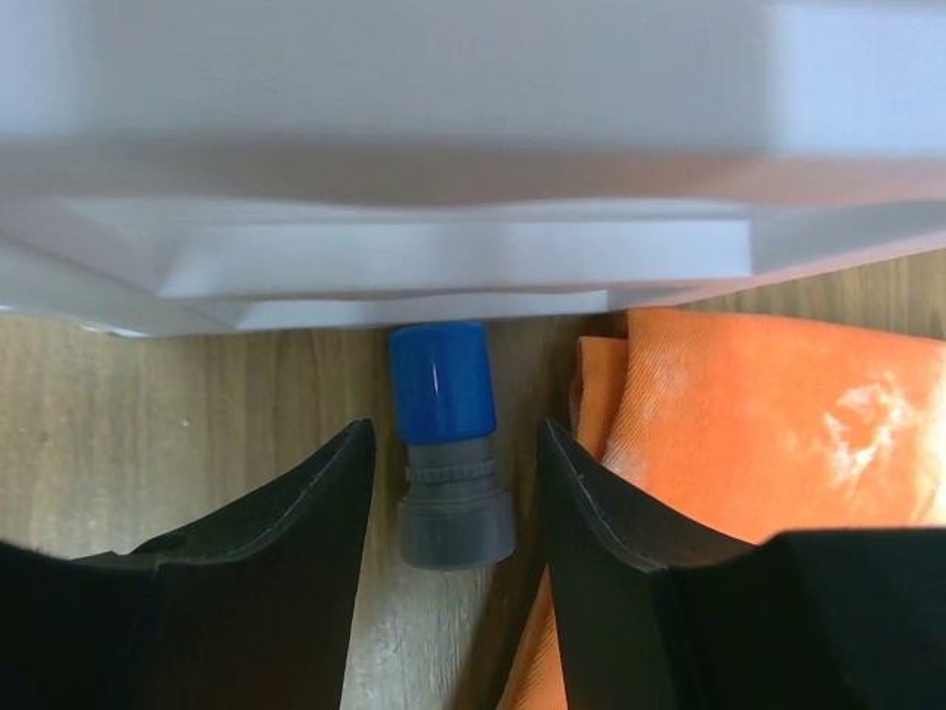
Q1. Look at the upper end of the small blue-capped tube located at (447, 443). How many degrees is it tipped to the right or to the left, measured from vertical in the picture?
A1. To the left by 5°

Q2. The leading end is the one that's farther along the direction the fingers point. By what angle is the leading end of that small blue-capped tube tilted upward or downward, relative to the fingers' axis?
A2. Upward by 35°

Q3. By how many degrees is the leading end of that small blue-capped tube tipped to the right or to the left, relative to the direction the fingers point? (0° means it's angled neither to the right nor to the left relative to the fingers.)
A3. To the left by 6°

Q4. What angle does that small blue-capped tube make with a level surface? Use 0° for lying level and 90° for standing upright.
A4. 5°

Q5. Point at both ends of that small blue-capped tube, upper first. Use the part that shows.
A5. (437, 324) and (458, 569)

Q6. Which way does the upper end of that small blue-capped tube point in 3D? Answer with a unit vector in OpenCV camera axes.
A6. [-0.09, -0.99, 0.09]

